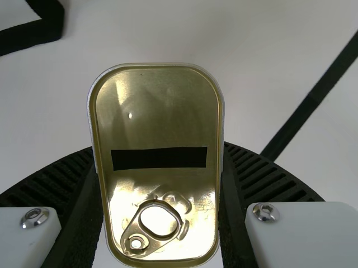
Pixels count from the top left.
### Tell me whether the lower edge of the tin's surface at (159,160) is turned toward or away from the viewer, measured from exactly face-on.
Away from the viewer

